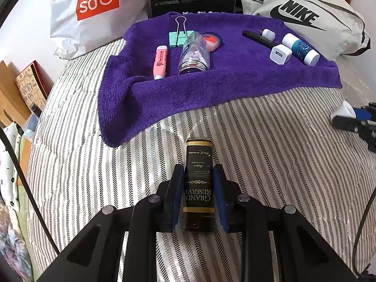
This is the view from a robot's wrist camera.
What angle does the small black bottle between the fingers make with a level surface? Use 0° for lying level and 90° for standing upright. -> 4 degrees.
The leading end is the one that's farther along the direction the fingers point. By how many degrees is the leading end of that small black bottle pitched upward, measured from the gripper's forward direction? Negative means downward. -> 47
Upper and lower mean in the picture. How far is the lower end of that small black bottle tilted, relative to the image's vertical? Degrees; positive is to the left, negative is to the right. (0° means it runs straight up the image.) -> 0
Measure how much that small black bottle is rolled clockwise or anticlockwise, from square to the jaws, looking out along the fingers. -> Clockwise by 1 degree.
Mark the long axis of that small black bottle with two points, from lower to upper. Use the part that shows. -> <198, 232> and <198, 136>
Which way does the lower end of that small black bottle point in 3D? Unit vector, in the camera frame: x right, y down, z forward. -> [-0.04, 0.92, -0.39]
